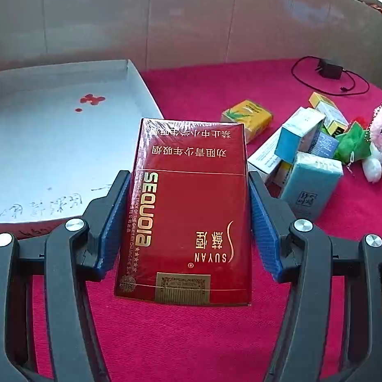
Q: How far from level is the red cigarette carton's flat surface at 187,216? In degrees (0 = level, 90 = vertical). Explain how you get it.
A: Normal (right, down, forward): [0.04, -0.34, -0.94]
Up: [0.13, -0.63, -0.77]
Result: 20 degrees
